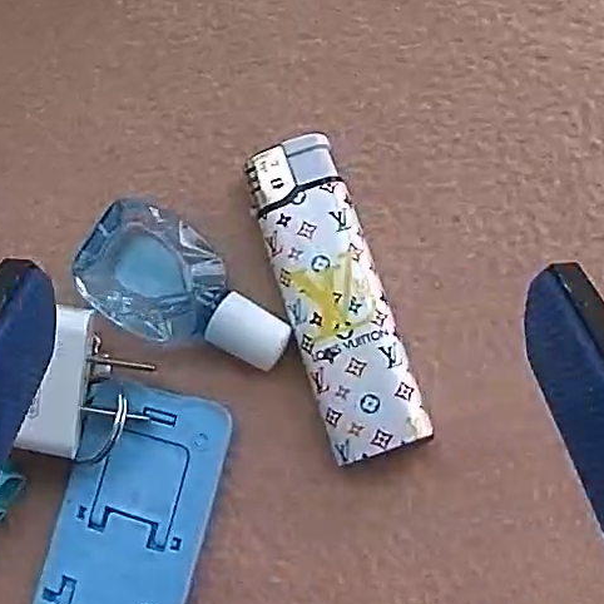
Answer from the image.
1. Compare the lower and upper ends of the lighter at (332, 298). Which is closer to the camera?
the lower end
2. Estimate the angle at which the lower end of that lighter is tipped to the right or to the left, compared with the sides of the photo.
to the right by 18 degrees
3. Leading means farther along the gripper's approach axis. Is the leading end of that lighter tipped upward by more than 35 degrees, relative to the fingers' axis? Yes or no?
yes
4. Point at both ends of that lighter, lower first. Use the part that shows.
(384, 454) and (280, 141)
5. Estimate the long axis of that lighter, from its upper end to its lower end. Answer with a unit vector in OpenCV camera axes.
x=0.29, y=0.93, z=-0.24
